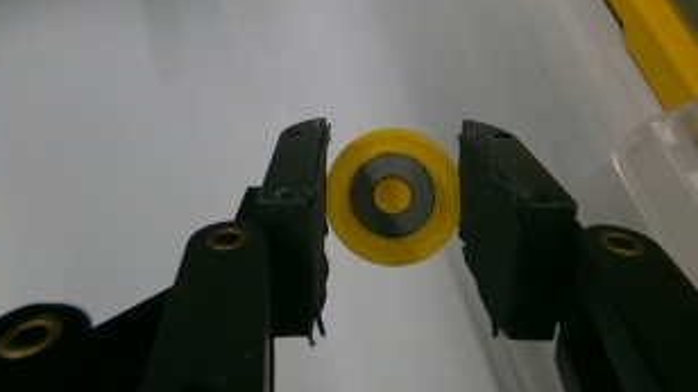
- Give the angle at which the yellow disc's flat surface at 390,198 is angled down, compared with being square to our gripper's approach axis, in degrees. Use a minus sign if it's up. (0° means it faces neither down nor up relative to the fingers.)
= -21
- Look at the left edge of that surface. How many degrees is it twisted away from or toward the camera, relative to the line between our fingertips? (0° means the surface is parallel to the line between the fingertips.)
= Away from the camera by 6 deg
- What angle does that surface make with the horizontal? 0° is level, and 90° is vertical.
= 18 deg
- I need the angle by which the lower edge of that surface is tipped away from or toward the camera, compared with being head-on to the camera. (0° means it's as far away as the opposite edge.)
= Away from the camera by 5 deg
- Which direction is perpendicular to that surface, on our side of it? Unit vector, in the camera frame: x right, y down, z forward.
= (-0.08, 0.09, -0.99)
